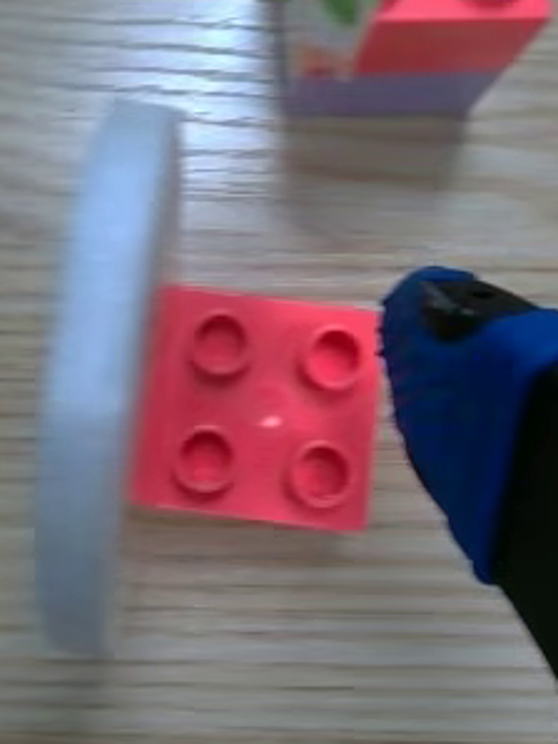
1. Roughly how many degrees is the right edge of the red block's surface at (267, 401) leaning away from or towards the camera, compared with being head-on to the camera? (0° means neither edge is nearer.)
Away by 7 degrees
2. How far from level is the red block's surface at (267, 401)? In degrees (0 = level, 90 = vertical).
2 degrees
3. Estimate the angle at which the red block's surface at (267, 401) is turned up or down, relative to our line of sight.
Up by 1 degree
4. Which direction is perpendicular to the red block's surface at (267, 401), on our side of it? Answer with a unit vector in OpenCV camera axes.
[0.14, -0.05, -0.99]
